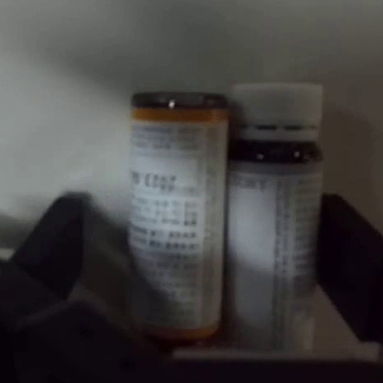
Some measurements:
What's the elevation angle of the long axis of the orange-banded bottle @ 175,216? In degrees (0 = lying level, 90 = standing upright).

2 deg.

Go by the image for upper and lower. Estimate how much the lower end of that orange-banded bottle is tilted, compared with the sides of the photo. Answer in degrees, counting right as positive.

0

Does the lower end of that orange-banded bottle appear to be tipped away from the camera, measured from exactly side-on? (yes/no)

Yes.

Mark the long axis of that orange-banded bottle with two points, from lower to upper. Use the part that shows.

174,345 and 176,91

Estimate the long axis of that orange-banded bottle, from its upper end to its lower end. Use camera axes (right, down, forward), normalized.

(-0.01, 0.99, 0.16)

